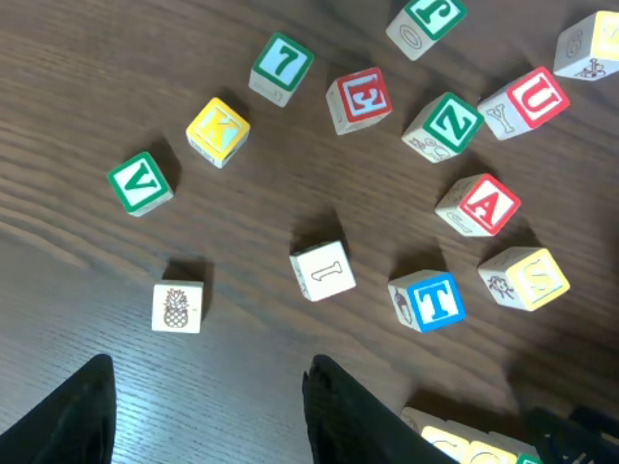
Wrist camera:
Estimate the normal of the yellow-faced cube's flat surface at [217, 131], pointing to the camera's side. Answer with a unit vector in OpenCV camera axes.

(0.21, -0.01, -0.98)

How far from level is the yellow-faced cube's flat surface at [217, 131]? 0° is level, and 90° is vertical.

1°.

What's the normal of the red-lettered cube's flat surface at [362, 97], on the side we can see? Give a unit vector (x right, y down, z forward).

(0.21, -0.01, -0.98)

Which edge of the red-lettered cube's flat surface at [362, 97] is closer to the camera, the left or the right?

Left.

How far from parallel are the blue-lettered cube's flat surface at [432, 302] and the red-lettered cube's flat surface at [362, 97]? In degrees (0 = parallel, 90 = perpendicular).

1°.

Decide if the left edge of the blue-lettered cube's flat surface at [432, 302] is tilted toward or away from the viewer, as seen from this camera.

Toward.

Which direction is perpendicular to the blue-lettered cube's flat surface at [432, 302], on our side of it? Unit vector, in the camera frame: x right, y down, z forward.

(0.21, -0.02, -0.98)

